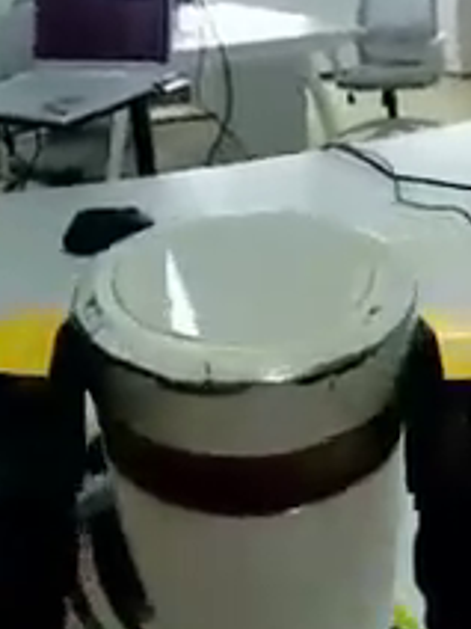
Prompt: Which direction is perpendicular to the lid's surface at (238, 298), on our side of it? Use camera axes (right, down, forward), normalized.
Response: [-0.04, -0.75, -0.66]

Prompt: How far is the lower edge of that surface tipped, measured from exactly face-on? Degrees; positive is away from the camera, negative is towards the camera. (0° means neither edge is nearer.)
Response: -50

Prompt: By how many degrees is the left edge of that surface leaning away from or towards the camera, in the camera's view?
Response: 4 degrees away from the camera

